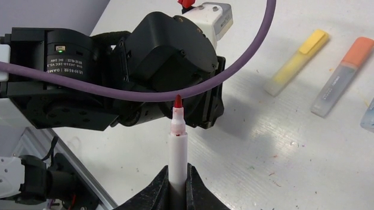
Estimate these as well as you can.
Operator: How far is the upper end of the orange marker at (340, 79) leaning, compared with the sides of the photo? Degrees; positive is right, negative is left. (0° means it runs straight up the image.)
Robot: 36
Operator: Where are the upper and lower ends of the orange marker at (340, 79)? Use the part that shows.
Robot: (370, 38) and (315, 114)
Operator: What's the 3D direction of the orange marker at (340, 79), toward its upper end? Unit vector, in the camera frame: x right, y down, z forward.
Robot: [0.52, -0.85, -0.05]
